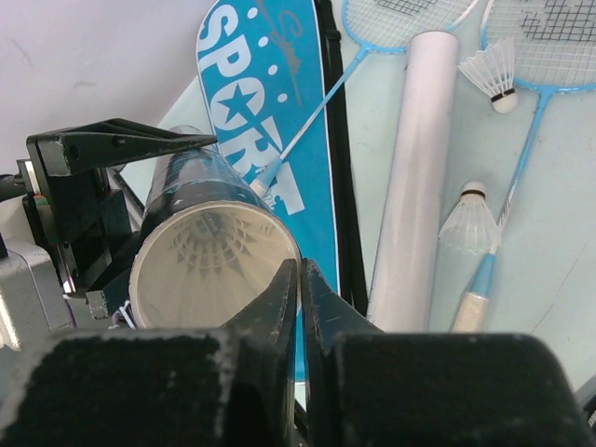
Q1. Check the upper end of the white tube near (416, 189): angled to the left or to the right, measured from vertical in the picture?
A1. to the right

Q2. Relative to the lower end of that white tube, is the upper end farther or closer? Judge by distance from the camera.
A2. farther

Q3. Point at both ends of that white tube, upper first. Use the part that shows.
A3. (438, 32) and (395, 332)

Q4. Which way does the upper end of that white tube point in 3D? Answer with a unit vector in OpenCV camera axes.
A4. x=0.19, y=-0.97, z=0.16

